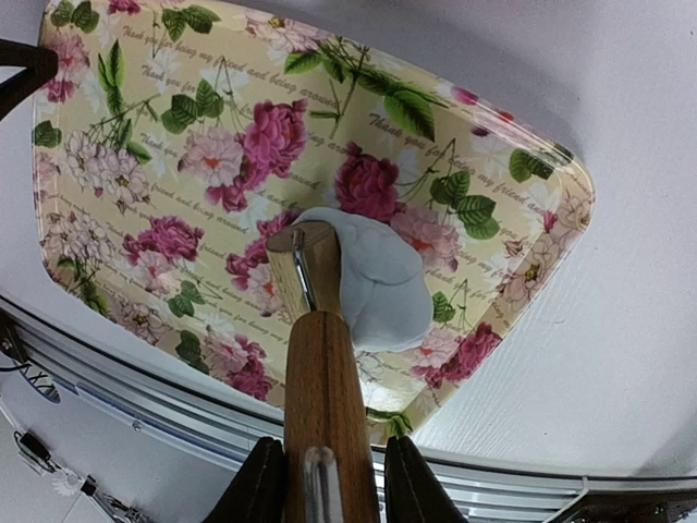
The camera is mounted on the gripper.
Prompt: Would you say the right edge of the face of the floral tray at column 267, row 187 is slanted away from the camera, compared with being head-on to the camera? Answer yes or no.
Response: no

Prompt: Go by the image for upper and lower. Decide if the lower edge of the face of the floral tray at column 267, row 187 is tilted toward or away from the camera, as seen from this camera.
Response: away from the camera

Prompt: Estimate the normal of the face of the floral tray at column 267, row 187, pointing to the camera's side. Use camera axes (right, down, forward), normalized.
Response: (-0.18, 0.51, -0.84)

